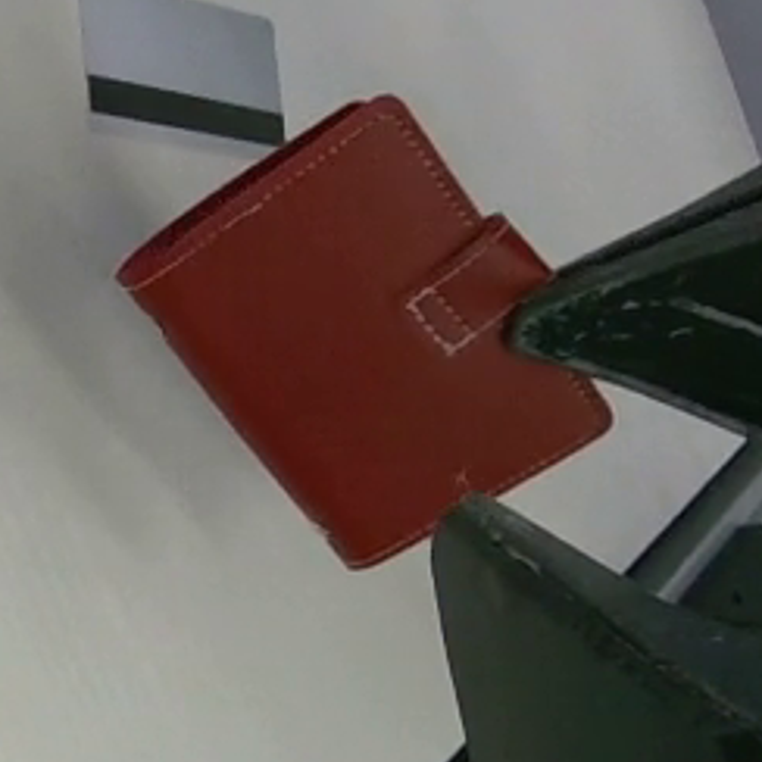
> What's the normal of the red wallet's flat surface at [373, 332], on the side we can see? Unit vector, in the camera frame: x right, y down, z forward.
[0.13, 0.36, -0.92]
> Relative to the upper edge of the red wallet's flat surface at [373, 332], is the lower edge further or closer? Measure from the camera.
further
